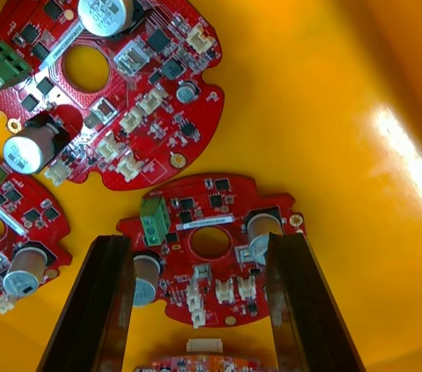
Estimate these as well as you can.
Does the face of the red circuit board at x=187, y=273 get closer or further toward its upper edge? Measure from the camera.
closer

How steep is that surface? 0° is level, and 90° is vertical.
9 degrees

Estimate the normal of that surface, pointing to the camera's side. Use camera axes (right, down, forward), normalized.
x=-0.03, y=0.53, z=-0.85

